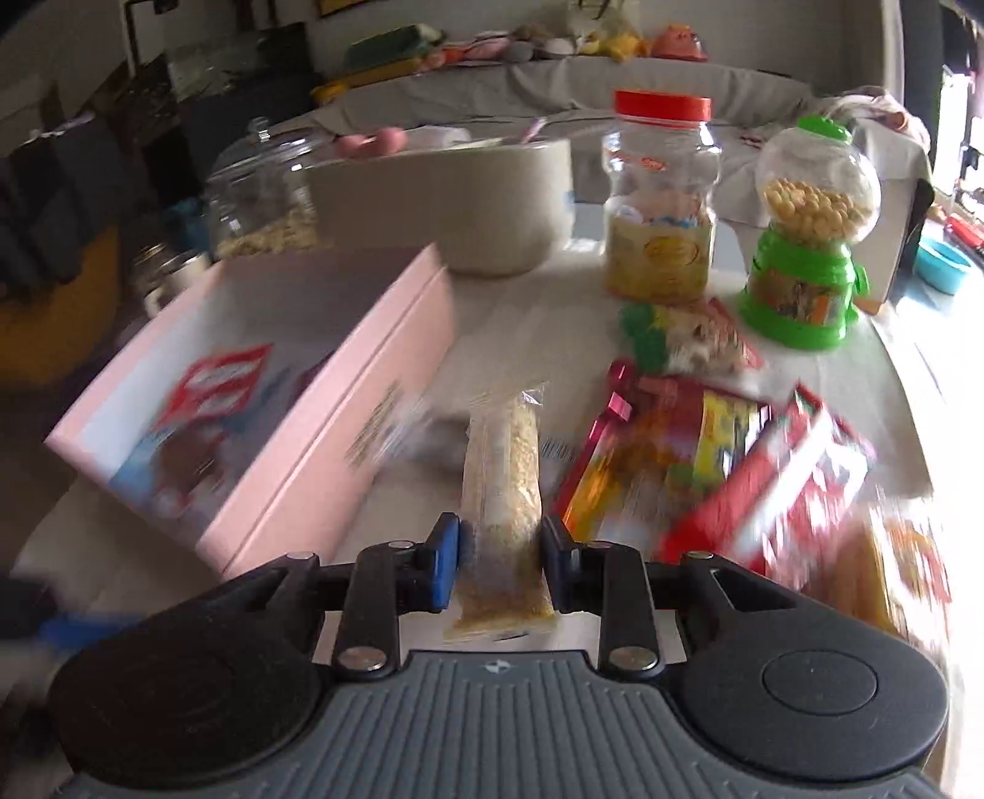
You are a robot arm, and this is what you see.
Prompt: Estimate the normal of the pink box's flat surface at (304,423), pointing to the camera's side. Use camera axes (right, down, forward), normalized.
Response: (0.93, 0.08, -0.35)

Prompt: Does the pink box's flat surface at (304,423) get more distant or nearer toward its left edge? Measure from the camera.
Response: nearer

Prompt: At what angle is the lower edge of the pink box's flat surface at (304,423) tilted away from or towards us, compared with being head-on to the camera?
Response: 8° away from us

